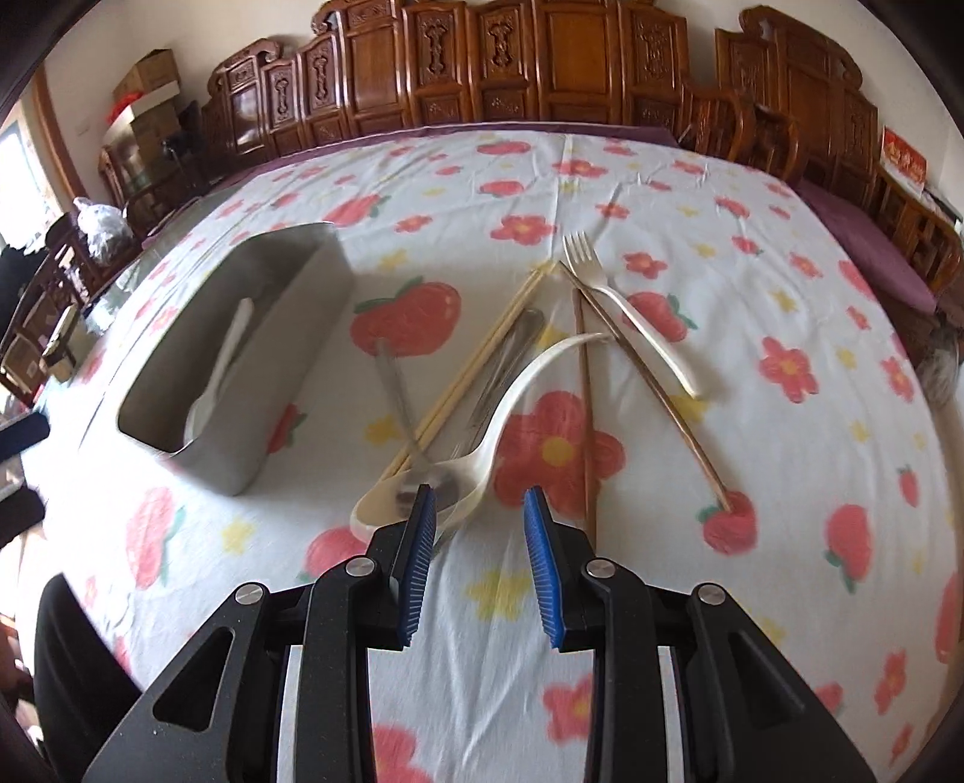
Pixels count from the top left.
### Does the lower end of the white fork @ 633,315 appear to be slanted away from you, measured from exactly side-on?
No.

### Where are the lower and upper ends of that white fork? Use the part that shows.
701,395 and 559,242

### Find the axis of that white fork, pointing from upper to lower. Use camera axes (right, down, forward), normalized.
[0.34, 0.72, -0.60]

